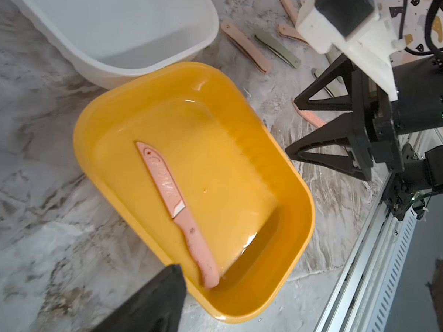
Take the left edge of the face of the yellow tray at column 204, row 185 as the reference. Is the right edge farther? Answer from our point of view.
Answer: yes
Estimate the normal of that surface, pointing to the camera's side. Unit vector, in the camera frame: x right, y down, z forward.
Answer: (0.33, -0.20, -0.92)
